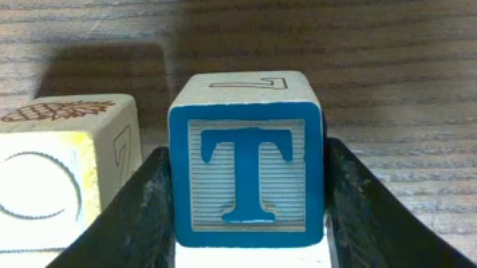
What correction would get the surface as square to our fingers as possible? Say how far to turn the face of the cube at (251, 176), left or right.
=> Turn it right by 2°
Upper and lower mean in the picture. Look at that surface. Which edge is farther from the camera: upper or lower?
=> The lower edge
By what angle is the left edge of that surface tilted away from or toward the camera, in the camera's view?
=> Away from the camera by 1°
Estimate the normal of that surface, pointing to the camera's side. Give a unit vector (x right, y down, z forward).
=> x=-0.04, y=0.29, z=-0.96
